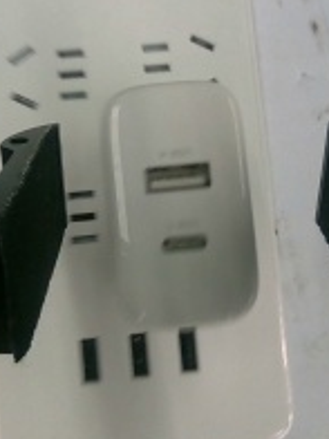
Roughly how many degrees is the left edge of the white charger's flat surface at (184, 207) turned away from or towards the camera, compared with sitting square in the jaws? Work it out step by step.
Normal (right, down, forward): [0.01, -0.02, -1.00]
Line between the fingertips: [1.00, 0.00, 0.03]
Result: away from the camera by 1 deg
